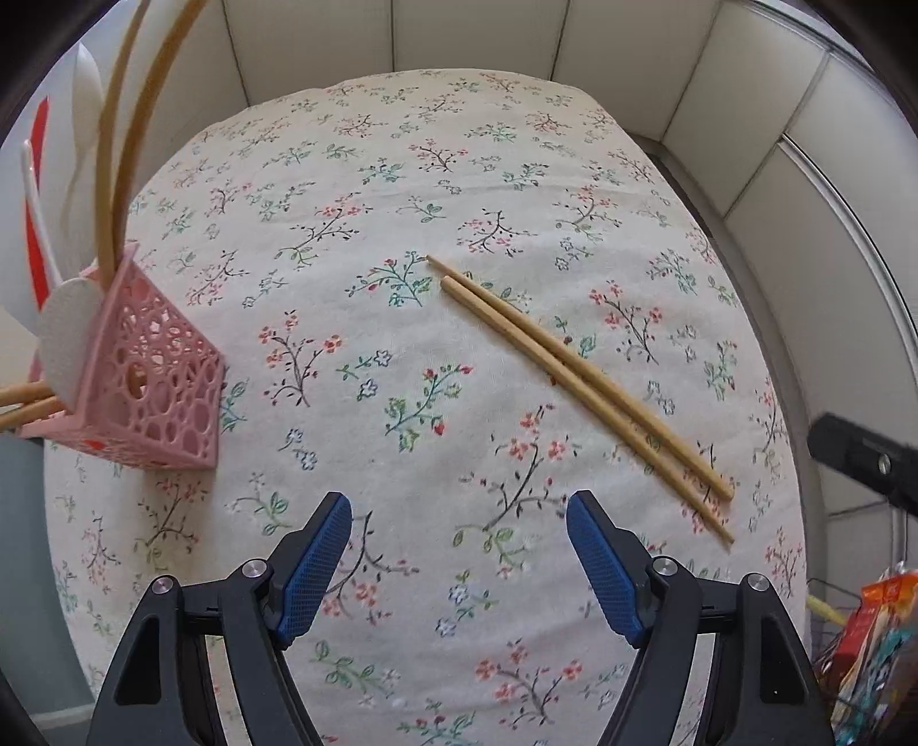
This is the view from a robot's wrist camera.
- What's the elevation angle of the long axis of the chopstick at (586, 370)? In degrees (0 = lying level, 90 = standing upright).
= 0 deg.
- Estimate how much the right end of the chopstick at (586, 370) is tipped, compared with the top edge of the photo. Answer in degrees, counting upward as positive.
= -38
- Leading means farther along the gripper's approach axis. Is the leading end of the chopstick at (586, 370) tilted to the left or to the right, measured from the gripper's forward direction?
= Left.
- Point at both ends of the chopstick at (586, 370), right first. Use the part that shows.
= (731, 499) and (426, 257)
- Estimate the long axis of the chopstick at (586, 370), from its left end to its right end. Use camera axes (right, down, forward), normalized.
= (0.78, 0.60, -0.21)
